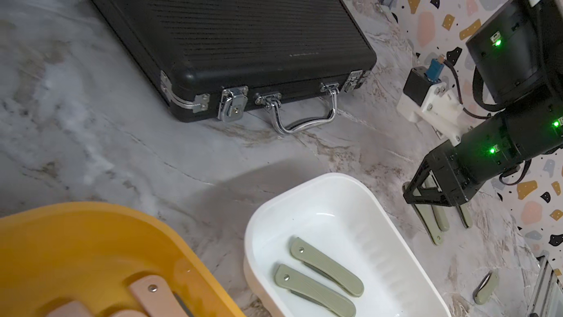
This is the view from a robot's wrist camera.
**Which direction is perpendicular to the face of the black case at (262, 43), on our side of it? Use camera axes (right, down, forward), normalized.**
[0.33, -0.55, -0.77]

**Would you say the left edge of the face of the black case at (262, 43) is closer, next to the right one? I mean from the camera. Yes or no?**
Yes

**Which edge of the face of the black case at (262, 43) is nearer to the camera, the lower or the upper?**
The lower edge

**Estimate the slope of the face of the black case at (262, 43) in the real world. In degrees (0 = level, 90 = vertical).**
1°

